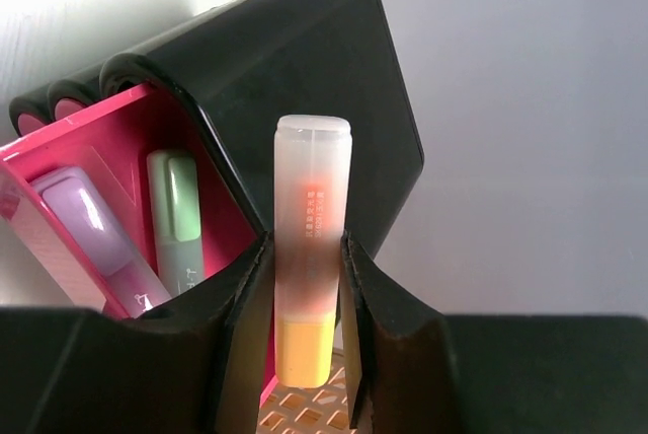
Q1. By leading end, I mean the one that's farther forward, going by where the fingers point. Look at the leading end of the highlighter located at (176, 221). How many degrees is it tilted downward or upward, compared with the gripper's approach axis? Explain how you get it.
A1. Ends: upper (168, 149); lower (185, 293)
Axis, lower to upper (right, down, forward): x=-0.09, y=-0.99, z=-0.14
Fingers: x=0.01, y=-0.81, z=0.59
Result: Upward by 44°.

